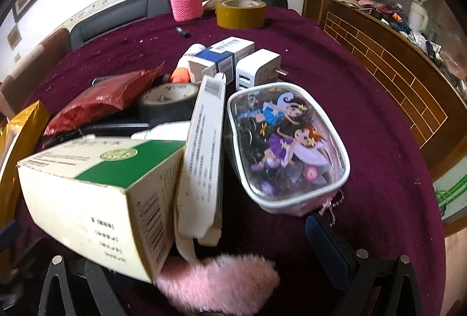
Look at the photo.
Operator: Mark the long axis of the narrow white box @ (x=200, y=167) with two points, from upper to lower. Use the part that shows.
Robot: (x=216, y=72) and (x=190, y=263)
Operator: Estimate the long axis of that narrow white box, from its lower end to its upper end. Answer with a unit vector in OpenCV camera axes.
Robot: [0.02, -0.82, 0.58]
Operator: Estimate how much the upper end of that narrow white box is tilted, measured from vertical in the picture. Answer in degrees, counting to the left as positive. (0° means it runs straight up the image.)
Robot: -8
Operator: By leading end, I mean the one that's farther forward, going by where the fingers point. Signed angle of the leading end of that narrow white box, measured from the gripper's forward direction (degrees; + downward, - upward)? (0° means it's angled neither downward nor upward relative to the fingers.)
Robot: -41
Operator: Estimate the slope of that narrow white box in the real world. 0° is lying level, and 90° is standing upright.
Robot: 5°
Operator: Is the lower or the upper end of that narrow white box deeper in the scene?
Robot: upper
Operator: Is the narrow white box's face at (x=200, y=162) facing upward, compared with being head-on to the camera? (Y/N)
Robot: Y
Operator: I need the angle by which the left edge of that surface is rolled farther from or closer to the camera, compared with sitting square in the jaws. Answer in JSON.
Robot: {"direction": "closer", "degrees": 14}
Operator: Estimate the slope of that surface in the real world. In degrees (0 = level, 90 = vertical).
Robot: 16°
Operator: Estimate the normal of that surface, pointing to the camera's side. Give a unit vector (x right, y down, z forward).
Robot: [0.25, -0.58, -0.78]
